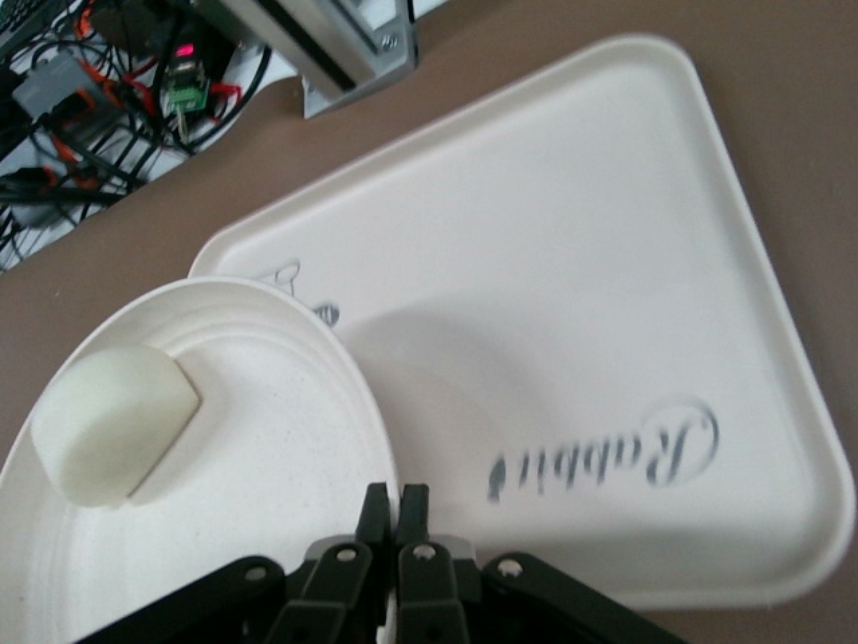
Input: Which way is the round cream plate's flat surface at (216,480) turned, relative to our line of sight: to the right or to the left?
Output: left
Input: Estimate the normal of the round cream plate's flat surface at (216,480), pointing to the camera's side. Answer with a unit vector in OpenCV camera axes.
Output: (-0.39, -0.27, -0.88)
